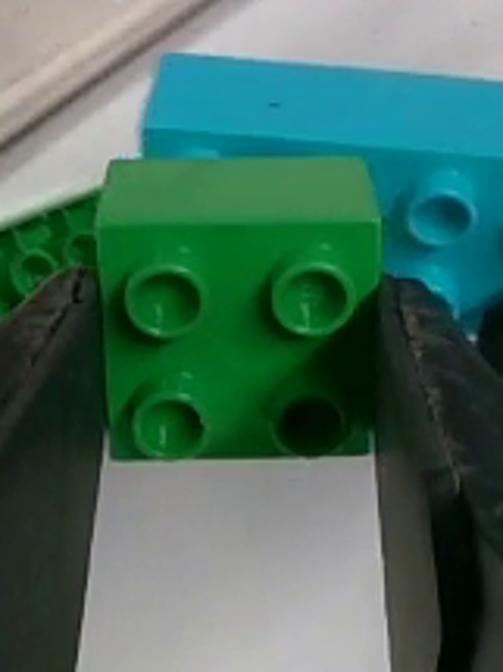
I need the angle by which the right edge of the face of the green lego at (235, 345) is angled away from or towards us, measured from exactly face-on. 0°
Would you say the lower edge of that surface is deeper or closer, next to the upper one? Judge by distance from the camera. deeper
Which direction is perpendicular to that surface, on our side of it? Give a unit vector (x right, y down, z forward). [0.00, 0.43, -0.90]
